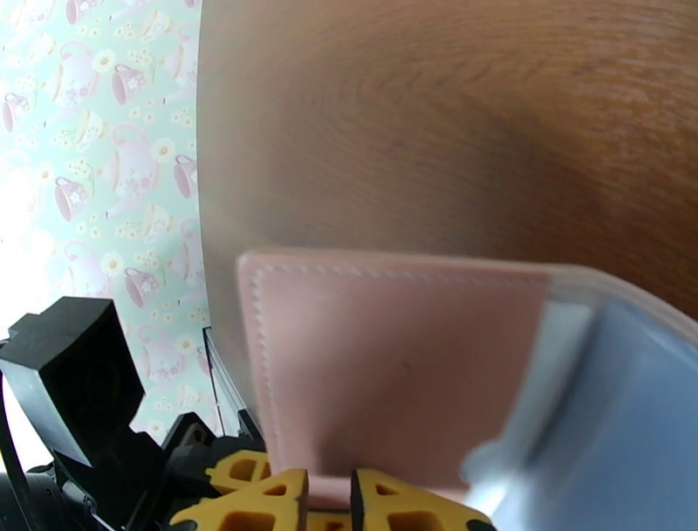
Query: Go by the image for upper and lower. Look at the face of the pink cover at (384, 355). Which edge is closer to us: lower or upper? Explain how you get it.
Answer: Normal (right, down, forward): (-0.09, 0.34, -0.94)
Result: upper
